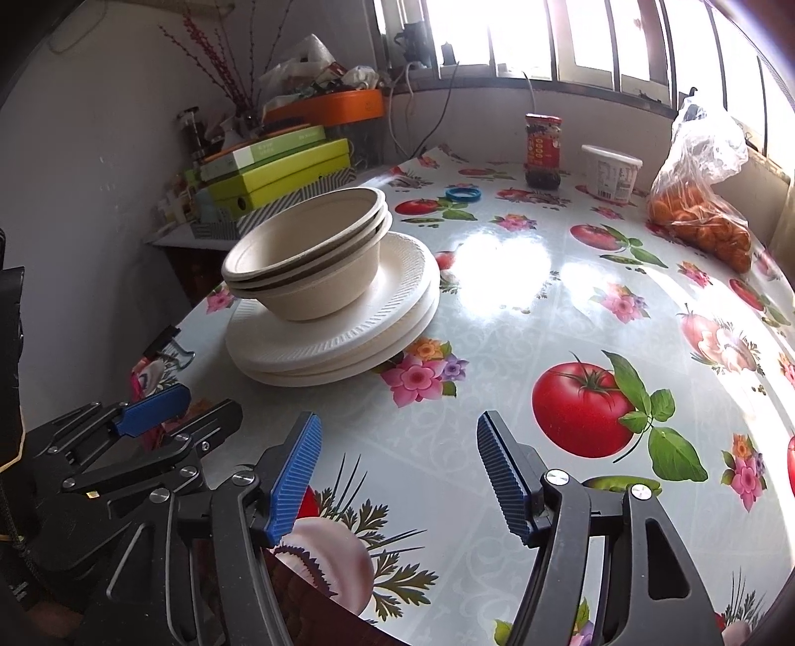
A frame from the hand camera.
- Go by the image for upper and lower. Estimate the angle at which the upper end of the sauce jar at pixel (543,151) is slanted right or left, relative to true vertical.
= 0 degrees.
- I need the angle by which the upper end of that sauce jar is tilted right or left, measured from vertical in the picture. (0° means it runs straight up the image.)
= 0 degrees.
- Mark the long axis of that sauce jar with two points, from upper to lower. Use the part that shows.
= (542,114) and (542,189)
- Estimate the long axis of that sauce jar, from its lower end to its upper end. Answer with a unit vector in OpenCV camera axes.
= [-0.14, -0.76, -0.64]
